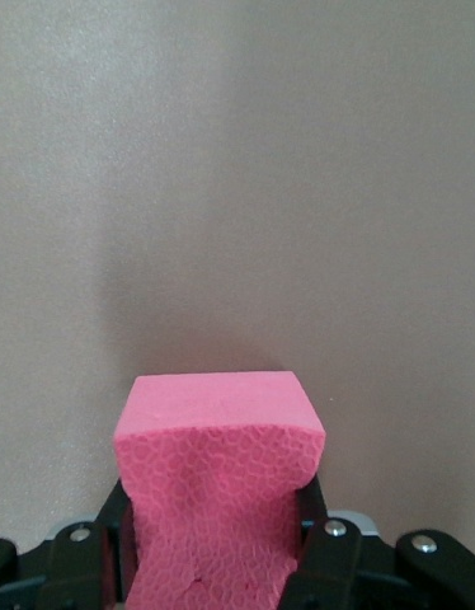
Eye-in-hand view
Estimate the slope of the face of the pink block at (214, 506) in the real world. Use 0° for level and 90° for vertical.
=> 2°
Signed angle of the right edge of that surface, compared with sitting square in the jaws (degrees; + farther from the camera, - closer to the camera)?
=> 6
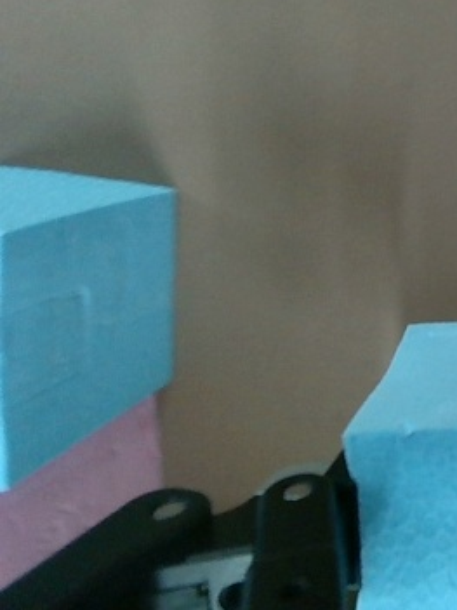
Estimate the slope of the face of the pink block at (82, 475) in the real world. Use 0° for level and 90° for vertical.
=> 83°
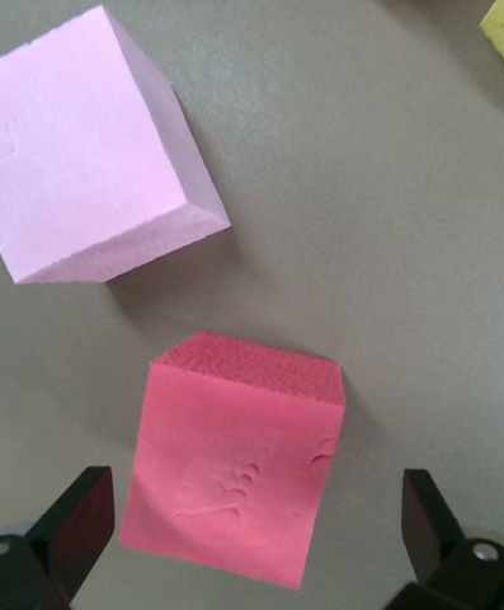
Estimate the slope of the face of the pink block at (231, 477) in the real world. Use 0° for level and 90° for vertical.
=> 0°
